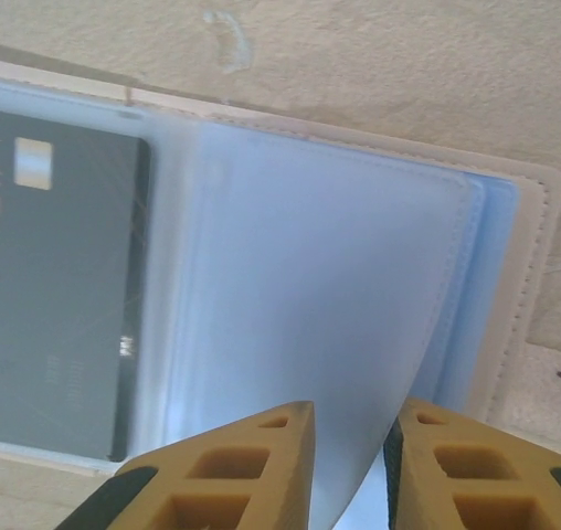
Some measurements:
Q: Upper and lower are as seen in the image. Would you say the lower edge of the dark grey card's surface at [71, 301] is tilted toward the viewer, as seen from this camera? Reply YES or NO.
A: NO
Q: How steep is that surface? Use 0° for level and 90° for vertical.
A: 3 degrees
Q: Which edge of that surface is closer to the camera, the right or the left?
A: Right
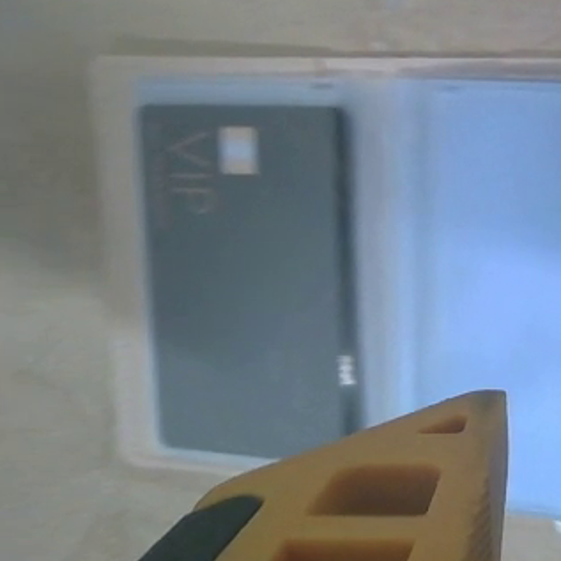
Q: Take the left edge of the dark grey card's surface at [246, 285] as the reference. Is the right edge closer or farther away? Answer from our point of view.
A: Closer
